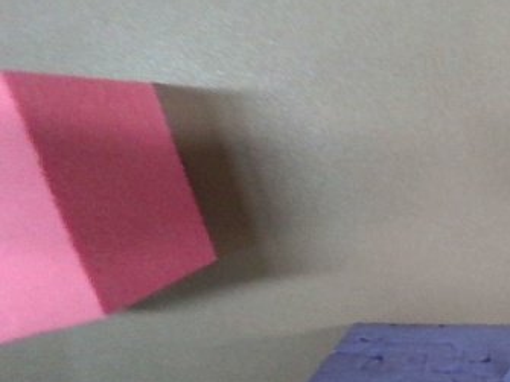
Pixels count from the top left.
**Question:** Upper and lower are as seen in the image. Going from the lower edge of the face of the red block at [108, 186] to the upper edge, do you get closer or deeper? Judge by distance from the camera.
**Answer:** deeper

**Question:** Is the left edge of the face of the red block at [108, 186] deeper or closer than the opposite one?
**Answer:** closer

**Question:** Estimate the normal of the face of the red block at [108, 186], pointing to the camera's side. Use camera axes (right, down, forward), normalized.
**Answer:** (0.88, -0.26, -0.40)

